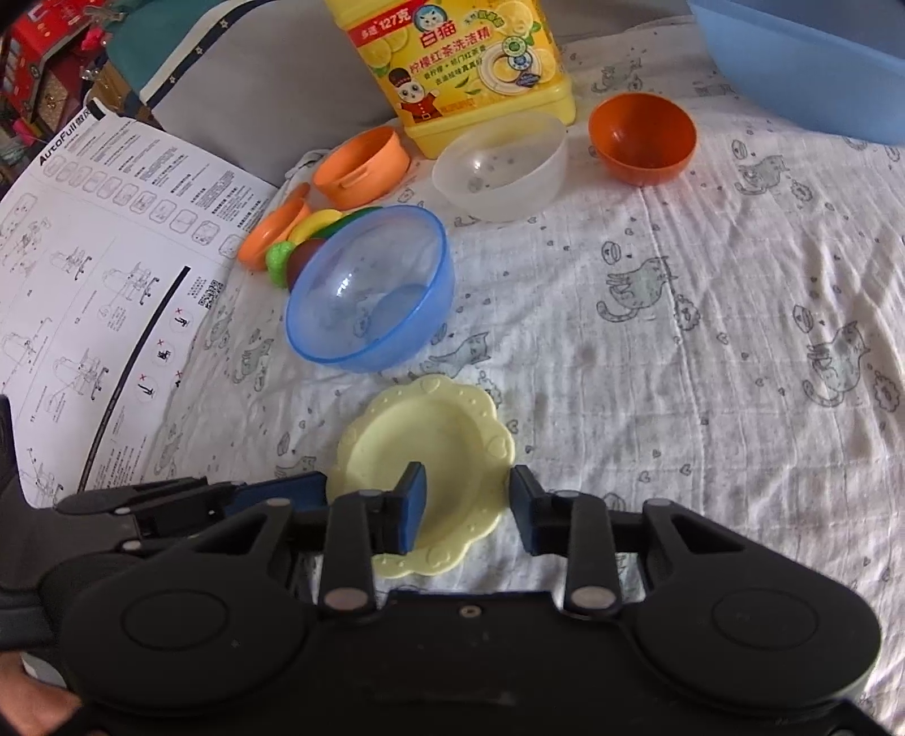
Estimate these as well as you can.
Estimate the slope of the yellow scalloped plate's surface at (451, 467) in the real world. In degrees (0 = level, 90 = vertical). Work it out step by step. Normal (right, down, forward): [-0.45, -0.46, -0.76]
Up: [-0.44, -0.47, -0.77]
Result: 1 deg
